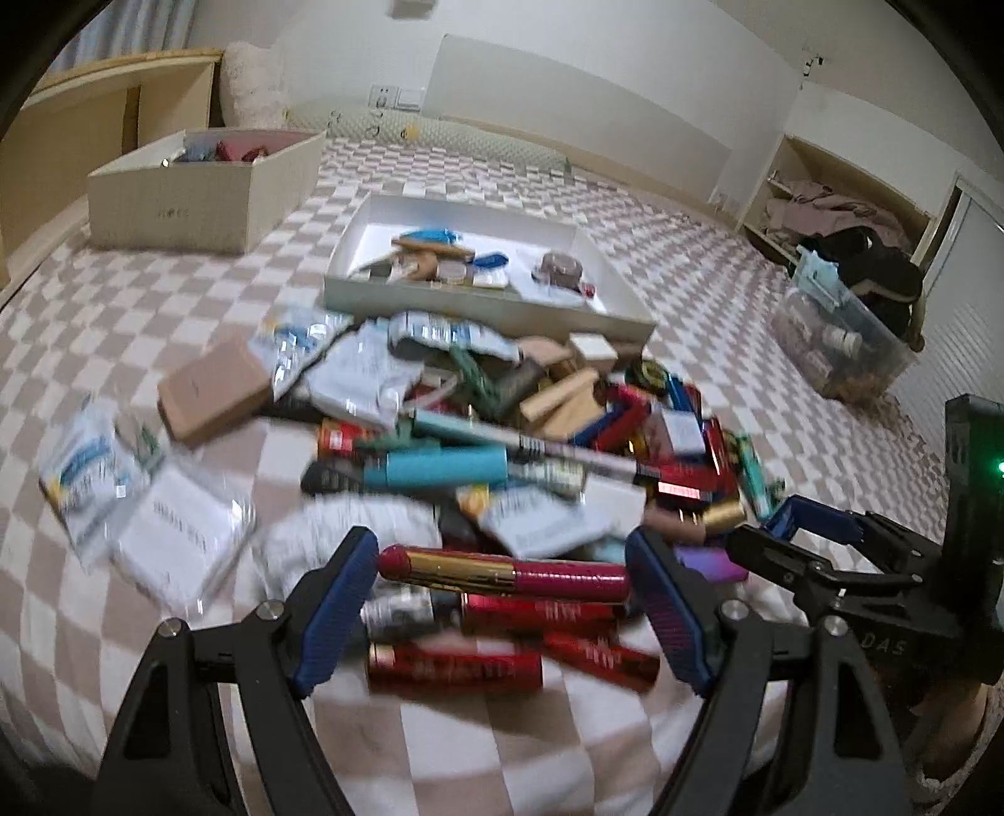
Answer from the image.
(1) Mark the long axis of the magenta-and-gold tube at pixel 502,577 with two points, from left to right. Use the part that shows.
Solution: 377,560 and 628,584
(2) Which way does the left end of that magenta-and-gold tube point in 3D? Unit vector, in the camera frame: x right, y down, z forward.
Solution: [-0.99, -0.08, 0.07]
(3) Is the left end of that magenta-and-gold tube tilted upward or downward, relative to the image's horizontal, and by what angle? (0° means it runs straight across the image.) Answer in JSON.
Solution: {"direction": "up", "degrees": 5}
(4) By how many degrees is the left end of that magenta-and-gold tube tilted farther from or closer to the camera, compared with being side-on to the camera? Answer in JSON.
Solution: {"direction": "farther", "degrees": 2}
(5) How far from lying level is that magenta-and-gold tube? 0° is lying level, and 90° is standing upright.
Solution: 14 deg
